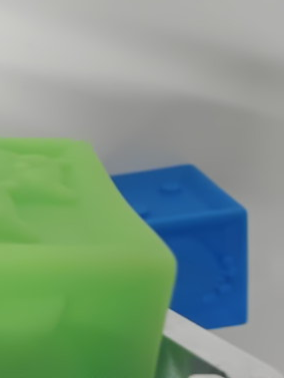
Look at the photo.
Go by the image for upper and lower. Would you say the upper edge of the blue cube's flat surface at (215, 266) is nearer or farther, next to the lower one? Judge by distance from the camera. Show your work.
Normal (right, down, forward): [0.23, 0.34, -0.91]
Result: Nearer

